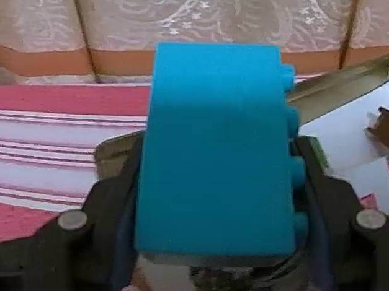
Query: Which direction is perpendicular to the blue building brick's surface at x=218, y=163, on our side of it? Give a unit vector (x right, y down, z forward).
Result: x=-0.08, y=-0.40, z=-0.91
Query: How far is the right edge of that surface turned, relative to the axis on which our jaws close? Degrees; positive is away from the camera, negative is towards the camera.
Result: -2
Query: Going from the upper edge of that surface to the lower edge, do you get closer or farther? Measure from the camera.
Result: closer
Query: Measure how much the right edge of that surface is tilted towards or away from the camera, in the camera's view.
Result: 2 degrees towards
